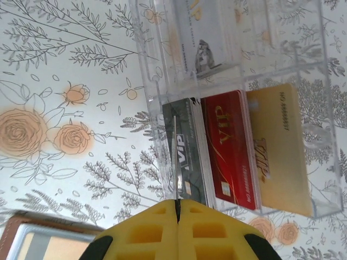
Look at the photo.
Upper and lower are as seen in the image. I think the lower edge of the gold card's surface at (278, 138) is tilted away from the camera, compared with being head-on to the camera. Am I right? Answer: Yes.
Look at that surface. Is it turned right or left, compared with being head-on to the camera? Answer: Left.
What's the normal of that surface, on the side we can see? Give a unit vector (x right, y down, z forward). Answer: (-0.78, 0.12, -0.61)
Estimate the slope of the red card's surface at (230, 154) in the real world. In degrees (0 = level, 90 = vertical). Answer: 73 degrees.
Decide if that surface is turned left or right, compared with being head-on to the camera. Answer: Left.
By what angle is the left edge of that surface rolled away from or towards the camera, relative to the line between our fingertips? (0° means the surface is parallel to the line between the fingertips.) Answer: Away from the camera by 57 degrees.
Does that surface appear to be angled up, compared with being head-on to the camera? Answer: No.
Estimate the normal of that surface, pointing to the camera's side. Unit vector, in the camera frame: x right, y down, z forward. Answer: (-0.83, 0.19, -0.52)
